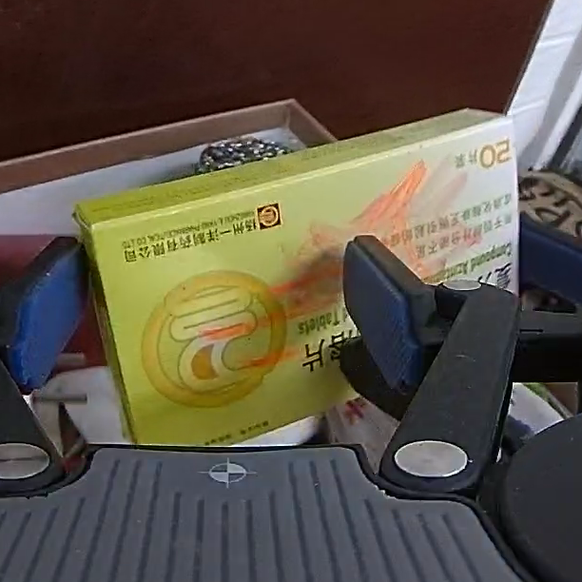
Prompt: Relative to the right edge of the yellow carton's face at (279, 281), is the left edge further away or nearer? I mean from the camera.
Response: Nearer.

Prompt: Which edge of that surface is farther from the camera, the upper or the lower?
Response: Lower.

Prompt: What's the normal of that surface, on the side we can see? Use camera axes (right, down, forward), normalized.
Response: x=0.46, y=0.34, z=-0.82

